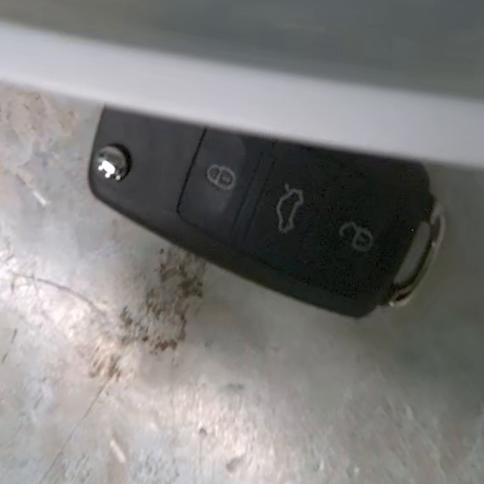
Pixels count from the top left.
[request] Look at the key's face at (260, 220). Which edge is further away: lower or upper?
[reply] The lower edge
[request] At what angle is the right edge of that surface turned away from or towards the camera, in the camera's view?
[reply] Towards the camera by 6 deg
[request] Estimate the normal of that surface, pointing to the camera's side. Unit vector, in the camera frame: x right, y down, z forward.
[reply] (-0.13, 0.23, -0.96)
